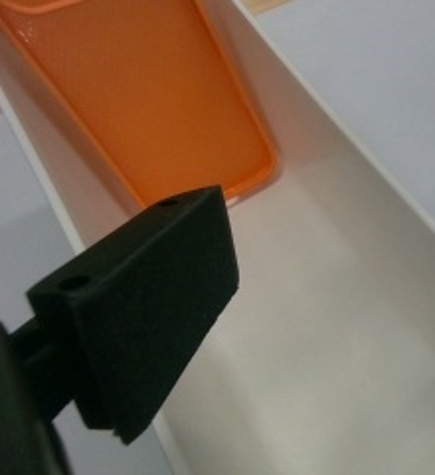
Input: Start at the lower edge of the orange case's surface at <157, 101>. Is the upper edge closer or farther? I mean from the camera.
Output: closer
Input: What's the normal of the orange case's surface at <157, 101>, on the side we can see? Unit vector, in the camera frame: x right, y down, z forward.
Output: (0.17, 0.40, -0.90)
